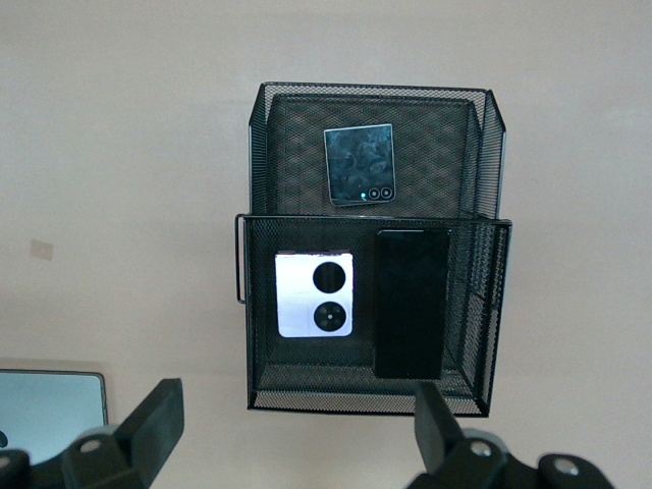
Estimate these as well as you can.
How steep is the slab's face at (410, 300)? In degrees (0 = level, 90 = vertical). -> 2 degrees.
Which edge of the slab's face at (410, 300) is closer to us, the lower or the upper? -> The upper edge.
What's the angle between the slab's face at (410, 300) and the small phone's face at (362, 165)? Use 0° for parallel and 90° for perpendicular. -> 2 degrees.
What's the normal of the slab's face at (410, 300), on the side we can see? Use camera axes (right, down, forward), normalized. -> [0.01, 0.21, -0.98]
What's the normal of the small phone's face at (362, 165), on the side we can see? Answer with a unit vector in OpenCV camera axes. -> [-0.01, 0.18, -0.98]
